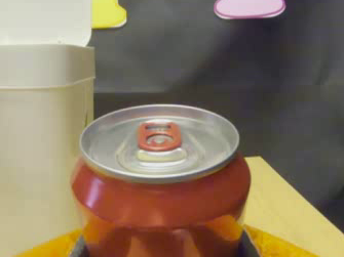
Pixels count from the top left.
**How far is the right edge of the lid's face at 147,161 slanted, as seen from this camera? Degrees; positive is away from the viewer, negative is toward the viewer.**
-3

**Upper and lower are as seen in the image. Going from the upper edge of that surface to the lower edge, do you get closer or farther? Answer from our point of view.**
Closer

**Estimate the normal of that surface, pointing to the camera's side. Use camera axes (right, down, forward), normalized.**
[0.01, -0.84, -0.54]

